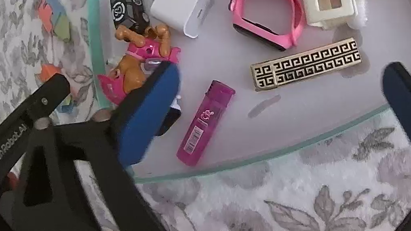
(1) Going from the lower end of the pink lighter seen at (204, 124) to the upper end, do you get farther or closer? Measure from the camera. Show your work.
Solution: Ends: upper (224, 84); lower (183, 163)
Axis, lower to upper (right, down, forward): [0.44, -0.84, -0.31]
Result: closer
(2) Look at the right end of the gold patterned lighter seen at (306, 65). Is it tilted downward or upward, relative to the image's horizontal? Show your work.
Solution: Ends: right (358, 48); left (253, 80)
Result: upward
